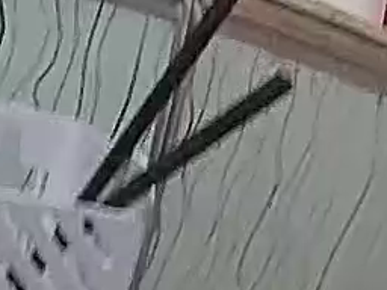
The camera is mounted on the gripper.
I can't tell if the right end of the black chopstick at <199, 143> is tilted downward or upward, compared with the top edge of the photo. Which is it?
upward
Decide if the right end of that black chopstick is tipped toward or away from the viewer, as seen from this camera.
toward the viewer
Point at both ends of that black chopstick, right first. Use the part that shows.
<291, 77> and <105, 210>
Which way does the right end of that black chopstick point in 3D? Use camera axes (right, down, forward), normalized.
[0.79, -0.57, -0.22]
